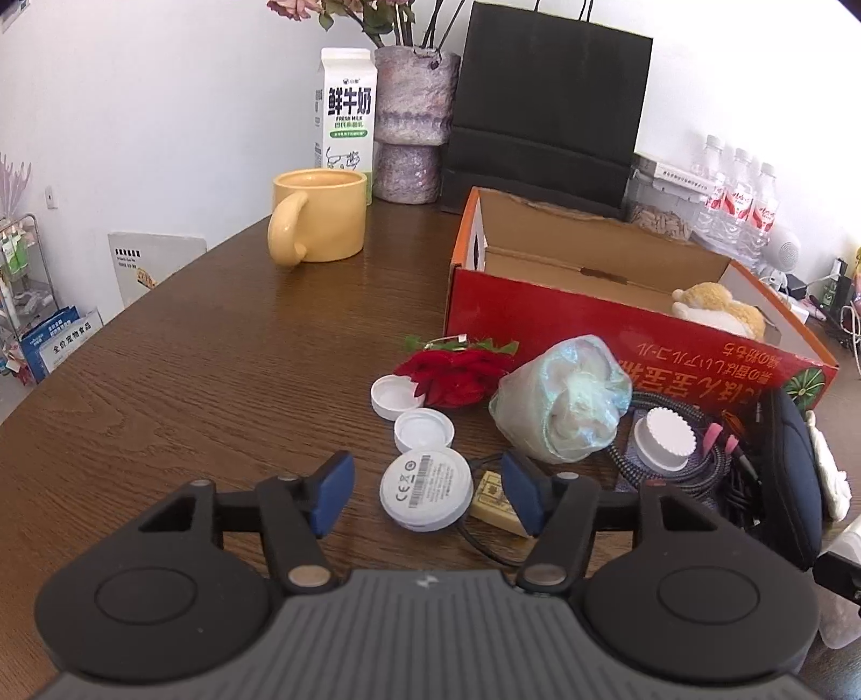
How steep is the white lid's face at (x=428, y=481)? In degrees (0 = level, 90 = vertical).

47 deg

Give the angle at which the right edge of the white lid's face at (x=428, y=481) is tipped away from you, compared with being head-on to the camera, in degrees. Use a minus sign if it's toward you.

-12

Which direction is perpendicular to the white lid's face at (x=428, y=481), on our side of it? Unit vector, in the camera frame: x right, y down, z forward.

x=-0.20, y=-0.17, z=-0.97

